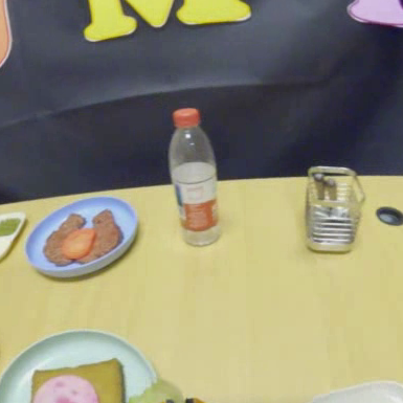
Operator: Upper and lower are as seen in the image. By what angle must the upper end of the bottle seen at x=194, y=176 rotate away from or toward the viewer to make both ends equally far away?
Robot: turn it 24 degrees away from the viewer
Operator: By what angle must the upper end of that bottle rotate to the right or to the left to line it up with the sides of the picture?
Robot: turn it 8 degrees right
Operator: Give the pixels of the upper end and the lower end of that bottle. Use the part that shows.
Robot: x=184, y=108 and x=203, y=245
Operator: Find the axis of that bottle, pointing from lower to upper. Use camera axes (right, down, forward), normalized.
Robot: [-0.10, -0.88, -0.46]
